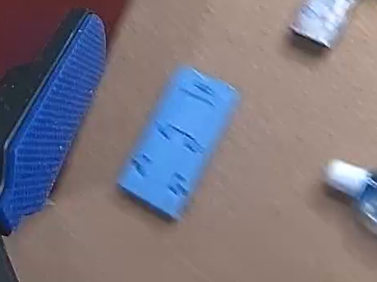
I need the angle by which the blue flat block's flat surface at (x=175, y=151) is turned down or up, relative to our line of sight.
up by 7°
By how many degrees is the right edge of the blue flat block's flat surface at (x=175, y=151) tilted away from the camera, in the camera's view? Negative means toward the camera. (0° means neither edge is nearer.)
-23
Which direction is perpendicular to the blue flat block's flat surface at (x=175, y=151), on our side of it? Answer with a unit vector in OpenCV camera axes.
[-0.36, -0.13, -0.92]
